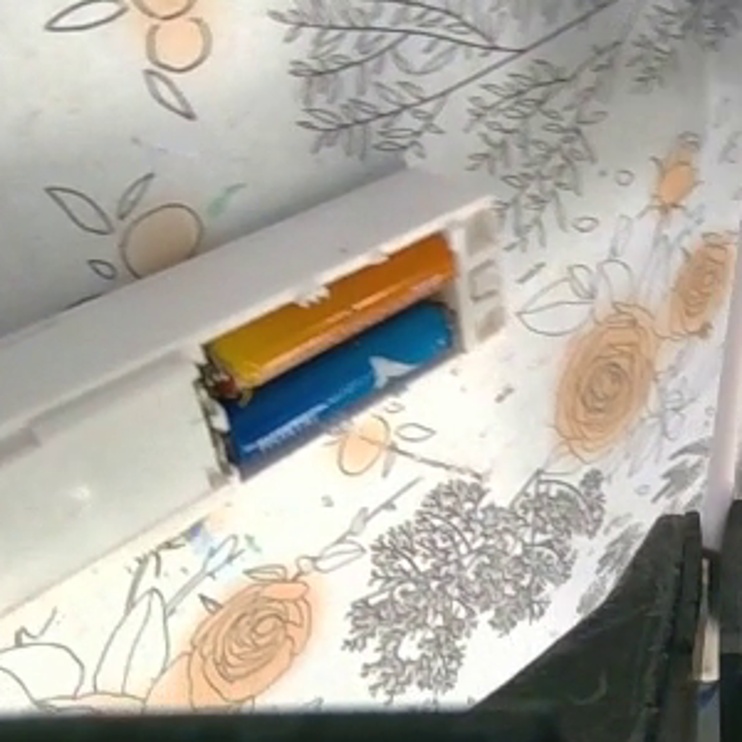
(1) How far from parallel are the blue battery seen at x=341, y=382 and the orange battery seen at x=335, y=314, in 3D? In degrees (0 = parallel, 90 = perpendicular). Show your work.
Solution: Ends: right x=452, y=320; left x=222, y=447
Axis, left to right (right, down, forward): [0.76, -0.45, 0.46]
Other ends: right x=454, y=254; left x=209, y=378
Other axis, left to right: [0.76, -0.45, 0.46]
Result: 0 deg
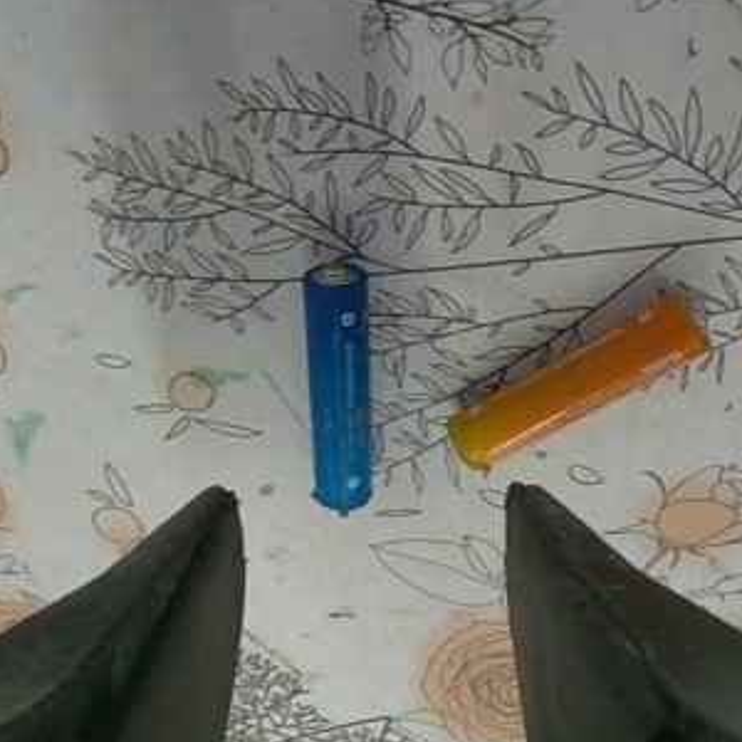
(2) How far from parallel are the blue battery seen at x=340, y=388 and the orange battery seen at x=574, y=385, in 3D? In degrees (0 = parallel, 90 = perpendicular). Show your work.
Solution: Ends: upper x=334, y=263; lower x=345, y=513
Axis, lower to upper (right, down, forward): [-0.02, -0.87, -0.49]
Other ends: right x=695, y=318; left x=457, y=449
Other axis, left to right: [0.78, -0.48, -0.40]
Result: 54 deg
